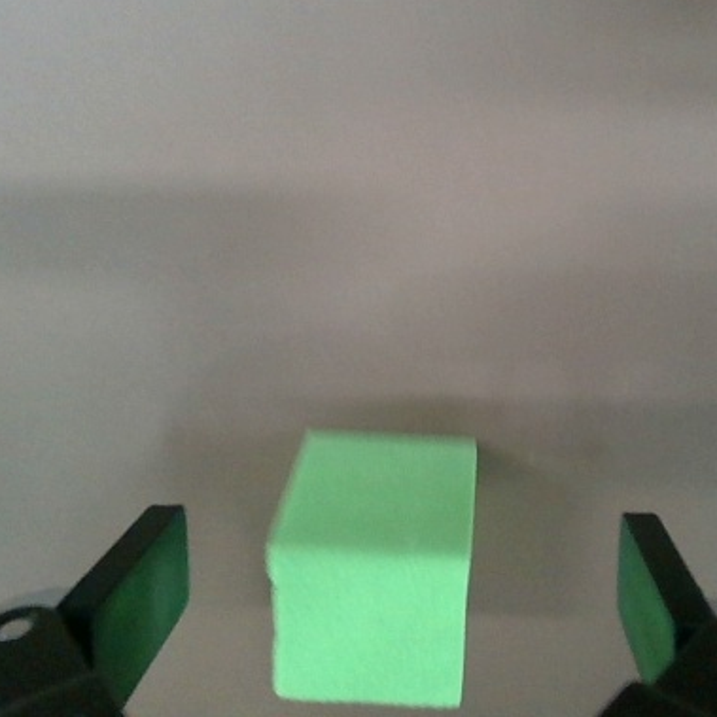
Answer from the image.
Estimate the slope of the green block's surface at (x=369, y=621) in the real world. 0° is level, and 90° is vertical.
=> 4 degrees
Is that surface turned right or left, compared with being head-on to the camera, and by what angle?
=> left by 8 degrees
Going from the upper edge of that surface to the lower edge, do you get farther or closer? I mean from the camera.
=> farther
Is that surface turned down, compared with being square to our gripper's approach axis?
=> yes
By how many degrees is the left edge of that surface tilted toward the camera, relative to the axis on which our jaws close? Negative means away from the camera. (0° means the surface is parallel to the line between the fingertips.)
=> -1
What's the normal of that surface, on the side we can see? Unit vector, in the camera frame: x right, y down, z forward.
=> [-0.13, 0.34, -0.93]
